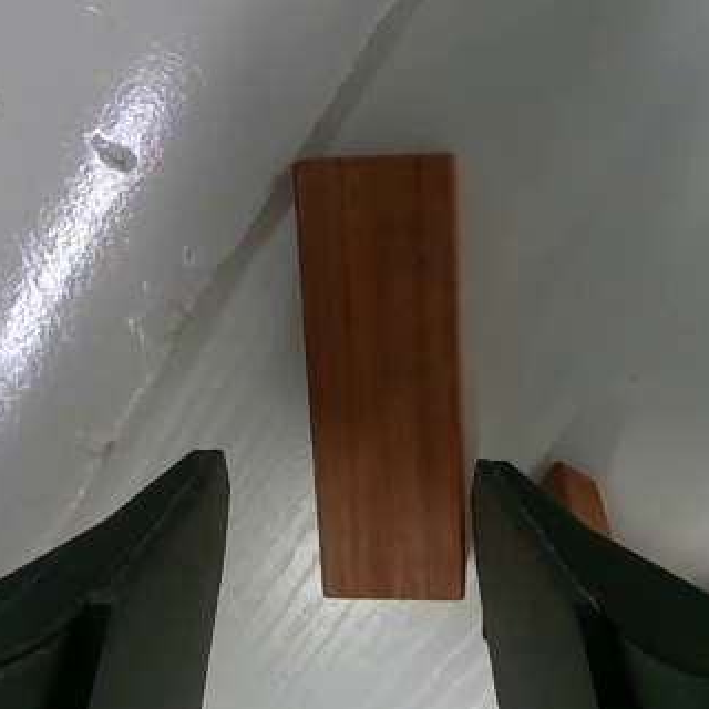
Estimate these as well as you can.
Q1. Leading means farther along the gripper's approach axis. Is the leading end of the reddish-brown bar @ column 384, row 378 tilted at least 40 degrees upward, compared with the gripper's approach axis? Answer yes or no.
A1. Yes

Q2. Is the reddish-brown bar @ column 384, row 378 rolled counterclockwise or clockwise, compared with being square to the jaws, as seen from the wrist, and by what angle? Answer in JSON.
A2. {"direction": "CCW", "degrees": 3}

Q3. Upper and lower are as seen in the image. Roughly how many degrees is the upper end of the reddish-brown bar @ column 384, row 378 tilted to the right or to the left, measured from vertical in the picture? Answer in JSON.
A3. {"direction": "left", "degrees": 2}

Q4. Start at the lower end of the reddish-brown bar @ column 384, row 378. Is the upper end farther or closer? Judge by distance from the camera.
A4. Closer

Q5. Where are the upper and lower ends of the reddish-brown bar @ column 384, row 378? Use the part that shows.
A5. column 376, row 154 and column 392, row 604

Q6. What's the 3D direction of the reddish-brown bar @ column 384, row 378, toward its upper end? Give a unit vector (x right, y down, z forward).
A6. (-0.04, -0.98, -0.20)

